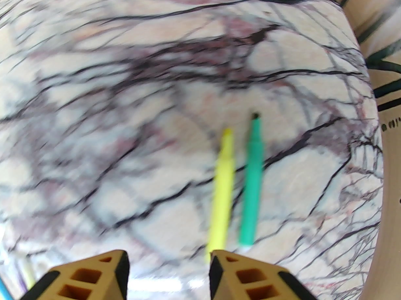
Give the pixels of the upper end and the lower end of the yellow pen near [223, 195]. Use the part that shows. [228, 128] and [214, 261]
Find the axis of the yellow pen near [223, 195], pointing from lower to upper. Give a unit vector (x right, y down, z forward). (0.07, -0.99, 0.09)
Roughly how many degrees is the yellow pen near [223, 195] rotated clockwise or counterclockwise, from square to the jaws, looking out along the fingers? 7 deg clockwise
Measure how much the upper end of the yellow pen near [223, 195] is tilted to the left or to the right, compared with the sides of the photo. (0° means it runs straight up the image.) 6 deg to the right
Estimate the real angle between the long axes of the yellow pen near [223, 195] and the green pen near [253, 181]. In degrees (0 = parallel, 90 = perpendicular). 1 deg
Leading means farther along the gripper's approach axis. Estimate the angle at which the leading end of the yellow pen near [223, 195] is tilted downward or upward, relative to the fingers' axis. 54 deg upward
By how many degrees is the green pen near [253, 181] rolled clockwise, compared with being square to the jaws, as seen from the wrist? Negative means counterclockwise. 6
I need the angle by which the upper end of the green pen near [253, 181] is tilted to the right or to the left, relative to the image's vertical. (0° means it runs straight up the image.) 4 deg to the right
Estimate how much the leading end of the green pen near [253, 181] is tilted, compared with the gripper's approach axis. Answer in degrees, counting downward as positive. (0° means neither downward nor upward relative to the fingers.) -53
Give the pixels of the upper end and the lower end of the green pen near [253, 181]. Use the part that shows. [255, 113] and [245, 247]
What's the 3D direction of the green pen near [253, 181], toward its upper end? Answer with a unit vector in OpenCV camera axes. (0.06, -0.99, 0.10)
